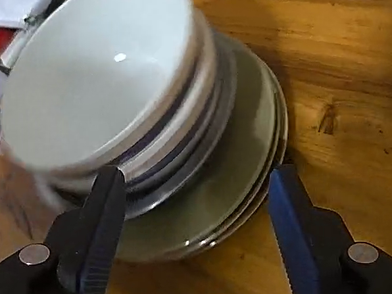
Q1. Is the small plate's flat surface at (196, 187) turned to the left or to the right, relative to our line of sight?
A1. to the left

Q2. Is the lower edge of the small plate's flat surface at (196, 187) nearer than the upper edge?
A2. yes

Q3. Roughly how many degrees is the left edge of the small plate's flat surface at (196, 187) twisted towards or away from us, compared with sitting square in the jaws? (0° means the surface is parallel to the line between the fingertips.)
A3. away from us by 26°

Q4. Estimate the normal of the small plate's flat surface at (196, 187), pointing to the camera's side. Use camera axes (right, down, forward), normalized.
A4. (-0.43, -0.42, -0.80)

